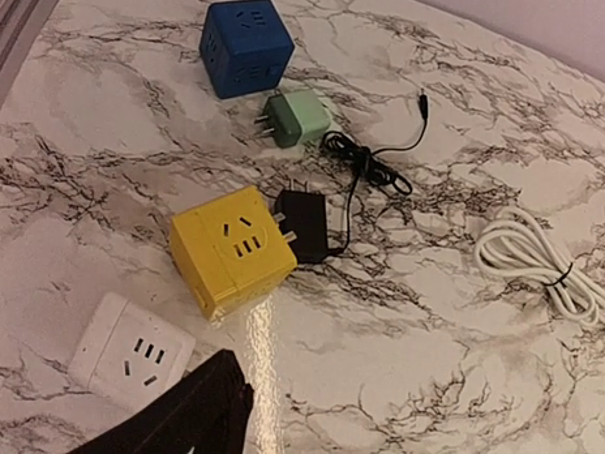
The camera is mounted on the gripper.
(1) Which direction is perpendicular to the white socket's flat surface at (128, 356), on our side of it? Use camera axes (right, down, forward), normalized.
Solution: x=0.29, y=-0.36, z=-0.89
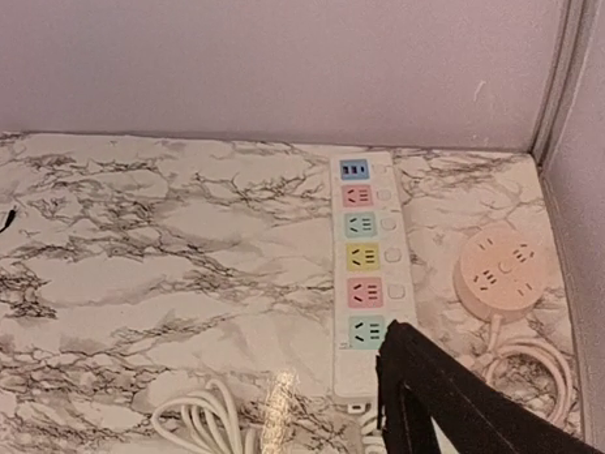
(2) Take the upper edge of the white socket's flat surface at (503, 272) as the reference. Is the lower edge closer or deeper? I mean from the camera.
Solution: Closer.
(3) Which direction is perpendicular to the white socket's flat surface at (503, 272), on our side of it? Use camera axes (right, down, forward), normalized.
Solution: x=-0.04, y=-0.62, z=-0.78
